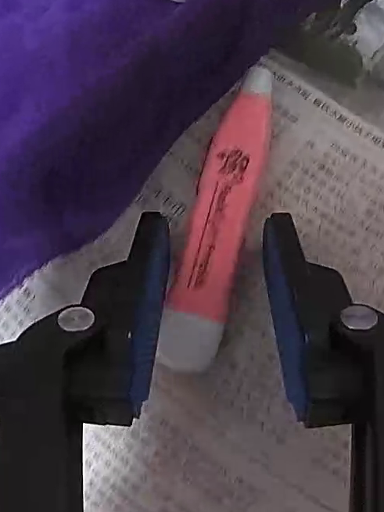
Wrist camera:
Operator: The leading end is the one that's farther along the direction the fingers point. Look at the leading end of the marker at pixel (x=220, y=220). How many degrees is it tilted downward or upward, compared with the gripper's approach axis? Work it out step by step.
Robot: Ends: upper (x=258, y=67); lower (x=181, y=371)
Axis, lower to upper (right, down, forward): (0.25, -0.96, 0.15)
Fingers: (0.03, -0.55, 0.83)
Result: Upward by 47°.
